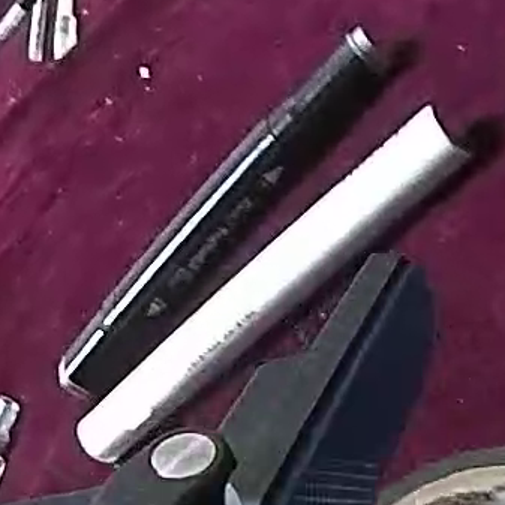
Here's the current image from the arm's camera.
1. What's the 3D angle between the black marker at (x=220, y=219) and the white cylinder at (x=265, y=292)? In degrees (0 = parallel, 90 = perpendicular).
9 degrees
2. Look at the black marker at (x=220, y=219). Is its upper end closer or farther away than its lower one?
closer
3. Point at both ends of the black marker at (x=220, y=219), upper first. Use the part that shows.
(x=377, y=47) and (x=73, y=394)
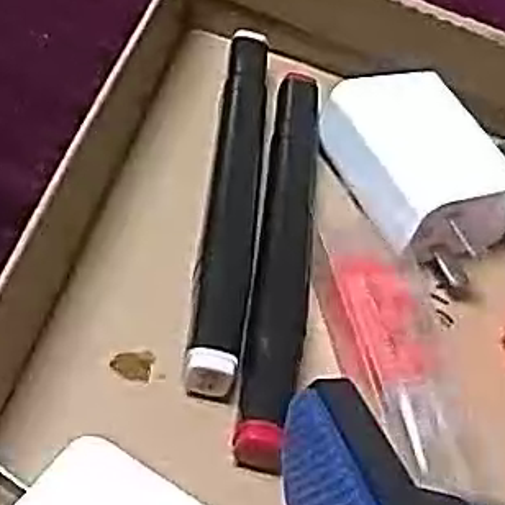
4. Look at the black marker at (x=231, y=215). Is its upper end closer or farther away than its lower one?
farther away
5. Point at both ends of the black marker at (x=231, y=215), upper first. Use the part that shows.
(x=250, y=32) and (x=205, y=397)
